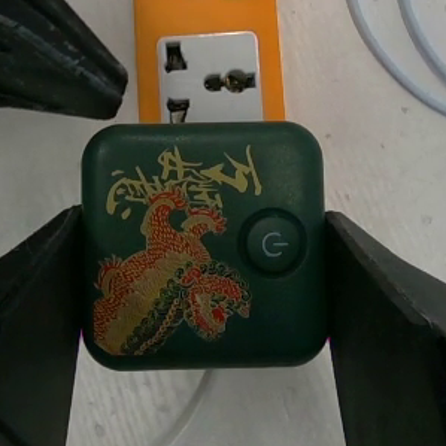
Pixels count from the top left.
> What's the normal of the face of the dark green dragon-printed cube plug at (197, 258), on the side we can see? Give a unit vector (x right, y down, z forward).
[0.02, 0.00, -1.00]
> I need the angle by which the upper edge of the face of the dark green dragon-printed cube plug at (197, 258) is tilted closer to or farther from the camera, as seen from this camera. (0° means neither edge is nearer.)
closer by 4 deg
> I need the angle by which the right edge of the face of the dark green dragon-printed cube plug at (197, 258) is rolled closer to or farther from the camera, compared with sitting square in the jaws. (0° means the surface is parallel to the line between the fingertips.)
0 deg
